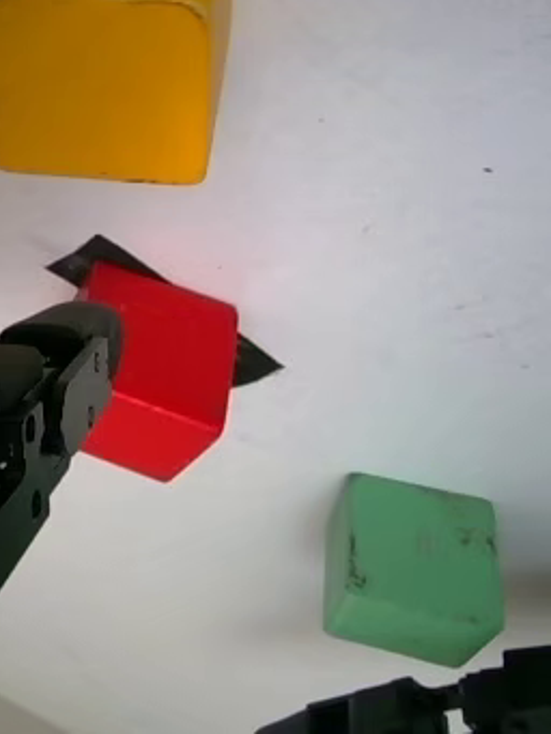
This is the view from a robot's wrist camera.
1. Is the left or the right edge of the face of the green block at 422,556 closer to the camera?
left
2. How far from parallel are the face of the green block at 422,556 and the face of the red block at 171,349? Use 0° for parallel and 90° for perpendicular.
17°
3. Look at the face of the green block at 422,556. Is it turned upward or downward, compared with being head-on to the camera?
up
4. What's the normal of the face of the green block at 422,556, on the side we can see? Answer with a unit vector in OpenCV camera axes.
[0.15, -0.53, -0.83]
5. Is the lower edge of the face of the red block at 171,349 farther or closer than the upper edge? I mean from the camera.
closer
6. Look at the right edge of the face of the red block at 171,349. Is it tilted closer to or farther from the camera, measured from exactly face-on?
farther
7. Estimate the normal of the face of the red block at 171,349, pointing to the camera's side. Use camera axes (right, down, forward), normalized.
[0.44, -0.47, -0.77]
